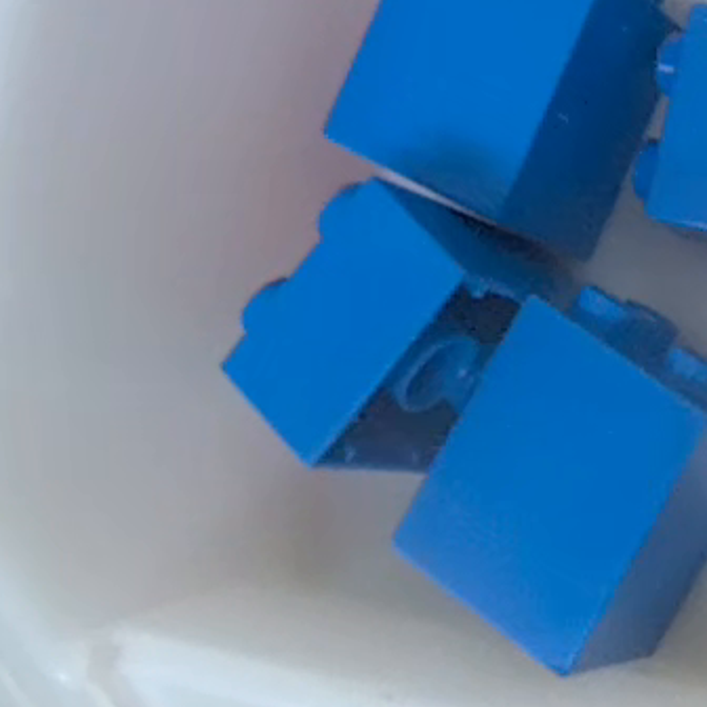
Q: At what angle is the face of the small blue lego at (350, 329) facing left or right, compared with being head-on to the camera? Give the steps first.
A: Normal (right, down, forward): (-0.53, -0.12, -0.84)
Result: 32° left
